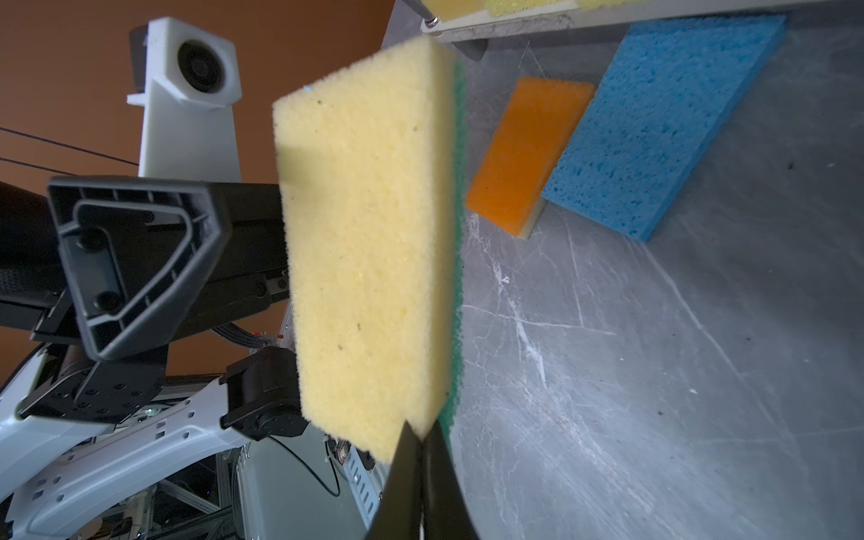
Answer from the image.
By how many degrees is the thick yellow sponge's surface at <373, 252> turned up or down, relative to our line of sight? 8° down
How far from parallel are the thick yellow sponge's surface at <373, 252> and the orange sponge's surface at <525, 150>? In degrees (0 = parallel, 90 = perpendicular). 19°
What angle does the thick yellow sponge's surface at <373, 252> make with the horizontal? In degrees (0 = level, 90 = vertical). 20°
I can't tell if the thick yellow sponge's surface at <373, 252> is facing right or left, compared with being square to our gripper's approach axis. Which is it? Left
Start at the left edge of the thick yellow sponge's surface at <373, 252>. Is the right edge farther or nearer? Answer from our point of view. Nearer
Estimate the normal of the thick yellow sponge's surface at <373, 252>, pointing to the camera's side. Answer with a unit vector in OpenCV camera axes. x=-0.55, y=0.14, z=-0.82
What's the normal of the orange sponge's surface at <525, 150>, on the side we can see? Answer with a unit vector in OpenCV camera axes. x=-0.71, y=-0.11, z=-0.70
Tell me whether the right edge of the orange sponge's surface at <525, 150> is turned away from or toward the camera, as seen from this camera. Toward the camera
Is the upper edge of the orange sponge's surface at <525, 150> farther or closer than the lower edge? Farther
